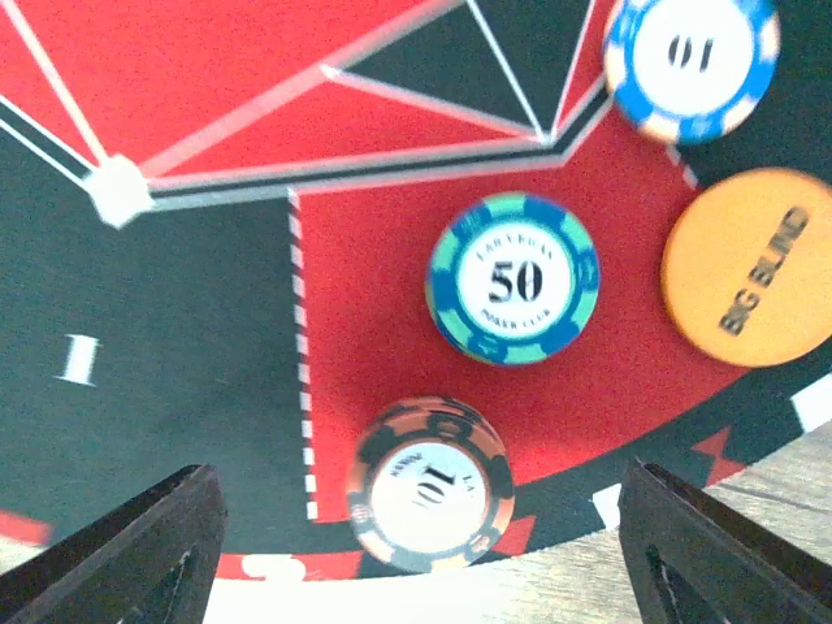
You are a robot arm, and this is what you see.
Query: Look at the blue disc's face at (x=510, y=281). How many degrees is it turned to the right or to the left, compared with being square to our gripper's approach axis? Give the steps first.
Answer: Normal (right, down, forward): (-0.03, 0.09, -1.00)
Fingers: (0.01, -0.42, 0.91)
Result: 1 deg left
